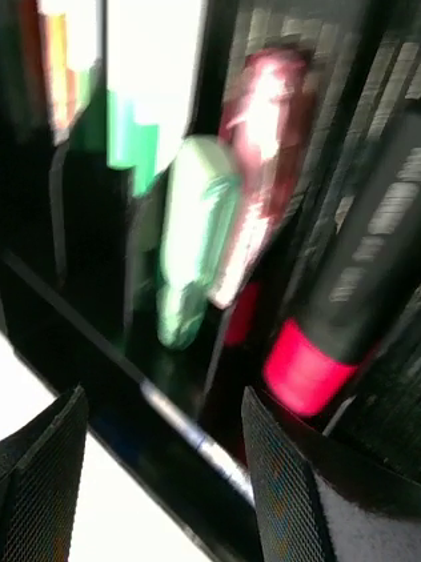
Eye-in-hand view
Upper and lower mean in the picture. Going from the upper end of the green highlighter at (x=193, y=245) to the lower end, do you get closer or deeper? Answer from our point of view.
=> Deeper.
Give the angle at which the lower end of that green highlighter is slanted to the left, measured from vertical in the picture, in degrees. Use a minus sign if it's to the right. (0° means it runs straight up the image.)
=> 10
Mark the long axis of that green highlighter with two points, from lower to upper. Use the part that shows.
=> (x=175, y=349) and (x=212, y=136)
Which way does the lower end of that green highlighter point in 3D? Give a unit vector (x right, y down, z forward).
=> [-0.15, 0.71, 0.69]
